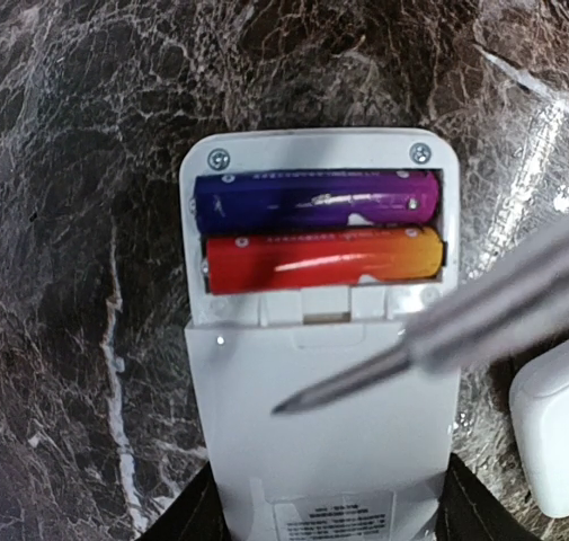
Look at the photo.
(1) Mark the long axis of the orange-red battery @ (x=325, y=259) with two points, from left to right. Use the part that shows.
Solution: (x=207, y=269) and (x=443, y=250)
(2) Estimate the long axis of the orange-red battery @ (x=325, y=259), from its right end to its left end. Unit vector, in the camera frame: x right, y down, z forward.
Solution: [-1.00, 0.08, 0.00]
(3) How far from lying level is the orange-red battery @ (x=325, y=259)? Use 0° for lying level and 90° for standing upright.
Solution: 8°
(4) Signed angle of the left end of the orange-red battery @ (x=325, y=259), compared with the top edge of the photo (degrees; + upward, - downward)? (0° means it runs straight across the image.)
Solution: -5
